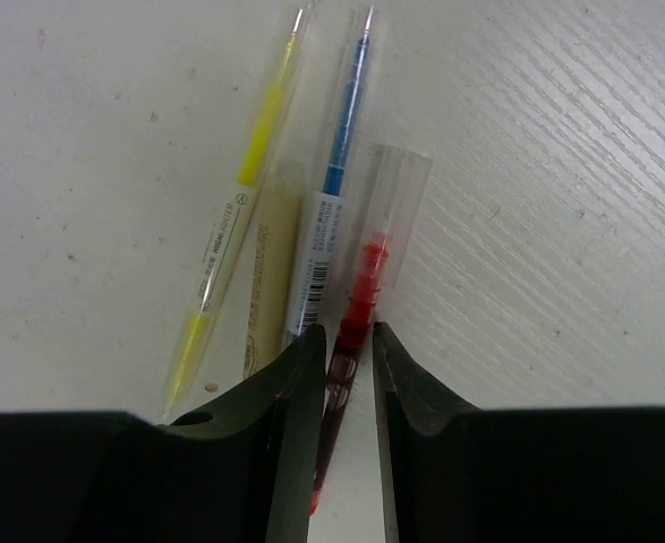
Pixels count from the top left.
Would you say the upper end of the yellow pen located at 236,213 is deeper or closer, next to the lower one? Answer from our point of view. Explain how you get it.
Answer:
Ends: upper 309,3; lower 167,417
Axis, lower to upper (right, down, forward): [0.38, -0.86, -0.34]
Result: closer
